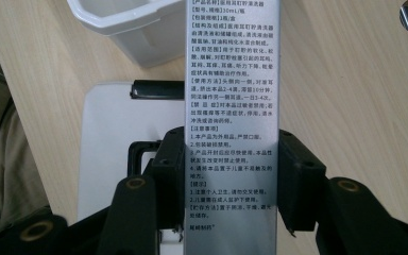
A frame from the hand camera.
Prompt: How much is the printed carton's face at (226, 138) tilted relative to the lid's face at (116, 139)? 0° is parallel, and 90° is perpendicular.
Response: 1 degree

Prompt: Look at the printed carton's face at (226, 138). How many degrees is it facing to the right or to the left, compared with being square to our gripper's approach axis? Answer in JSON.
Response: {"direction": "right", "degrees": 3}

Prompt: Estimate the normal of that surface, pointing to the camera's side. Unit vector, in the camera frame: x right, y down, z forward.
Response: [0.05, -0.03, -1.00]

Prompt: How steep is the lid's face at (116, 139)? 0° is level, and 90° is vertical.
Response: 1 degree

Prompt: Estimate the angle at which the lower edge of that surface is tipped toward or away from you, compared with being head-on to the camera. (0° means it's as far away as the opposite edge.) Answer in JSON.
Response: {"direction": "none", "degrees": 0}

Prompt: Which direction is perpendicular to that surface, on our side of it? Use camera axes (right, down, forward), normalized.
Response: [0.06, -0.04, -1.00]

